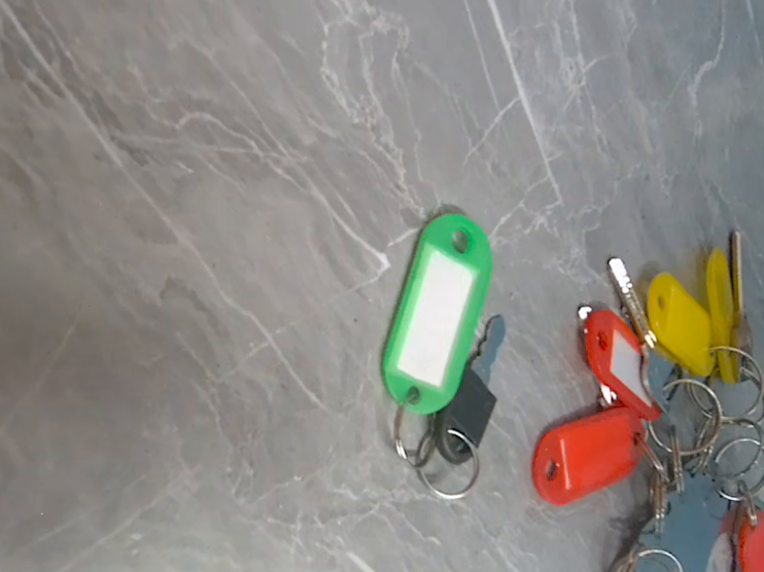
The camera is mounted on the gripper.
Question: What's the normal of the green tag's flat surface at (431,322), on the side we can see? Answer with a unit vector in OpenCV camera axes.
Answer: [0.49, -0.07, -0.87]

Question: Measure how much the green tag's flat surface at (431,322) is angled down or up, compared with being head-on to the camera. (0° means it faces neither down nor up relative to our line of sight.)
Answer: up by 2°

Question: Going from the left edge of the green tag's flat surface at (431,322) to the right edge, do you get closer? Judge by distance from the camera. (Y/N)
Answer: N

